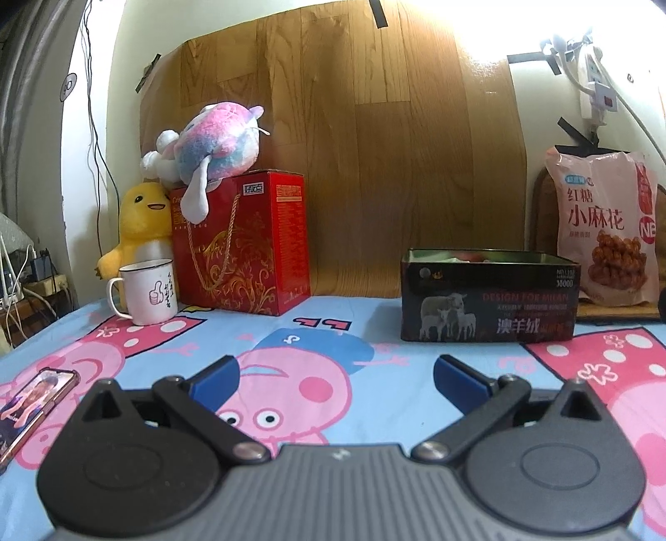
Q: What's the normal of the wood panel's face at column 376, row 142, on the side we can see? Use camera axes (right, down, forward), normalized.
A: [-0.28, 0.22, -0.93]
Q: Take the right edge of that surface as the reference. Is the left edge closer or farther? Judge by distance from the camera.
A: Farther
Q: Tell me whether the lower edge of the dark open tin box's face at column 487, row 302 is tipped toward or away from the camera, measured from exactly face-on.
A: Away from the camera
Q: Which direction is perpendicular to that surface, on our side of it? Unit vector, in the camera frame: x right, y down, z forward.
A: [-0.27, 0.17, -0.95]
